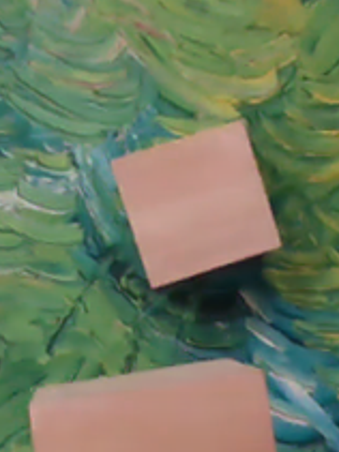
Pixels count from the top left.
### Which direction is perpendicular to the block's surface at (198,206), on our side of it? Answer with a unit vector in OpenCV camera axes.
x=0.05, y=0.03, z=-1.00

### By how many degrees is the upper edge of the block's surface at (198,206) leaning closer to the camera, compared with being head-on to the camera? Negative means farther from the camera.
1

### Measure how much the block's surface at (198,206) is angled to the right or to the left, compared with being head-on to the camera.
4 degrees right.

